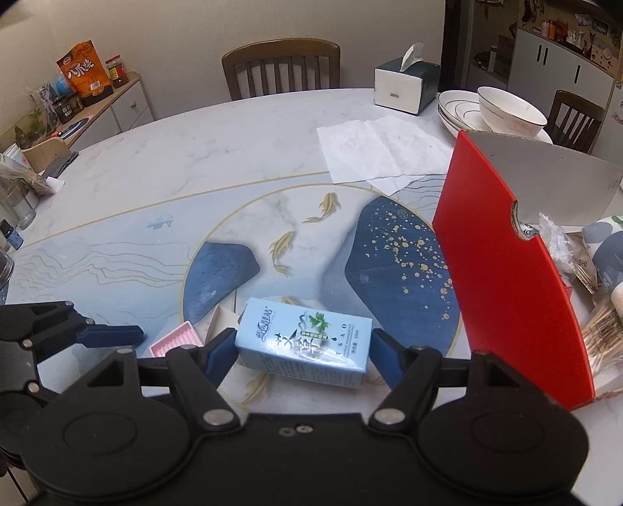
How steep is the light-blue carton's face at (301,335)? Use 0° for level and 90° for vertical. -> 2°
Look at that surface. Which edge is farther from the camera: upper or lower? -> Upper
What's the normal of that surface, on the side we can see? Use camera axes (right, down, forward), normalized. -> [-0.05, -0.64, -0.76]
